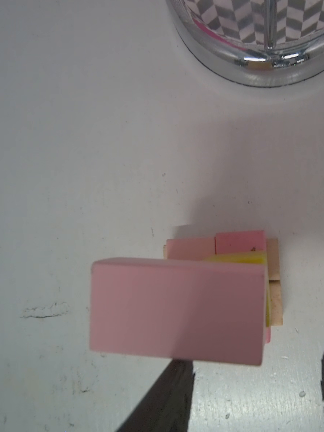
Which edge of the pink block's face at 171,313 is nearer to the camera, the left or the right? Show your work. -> Normal (right, down, forward): (-0.43, -0.06, -0.90)
Result: The right edge.
